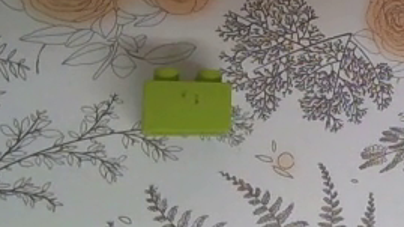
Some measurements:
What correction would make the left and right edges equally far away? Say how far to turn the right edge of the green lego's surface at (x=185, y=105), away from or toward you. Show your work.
Normal (right, down, forward): x=0.06, y=-0.08, z=-0.99
Result: Turn it toward me by 2 degrees
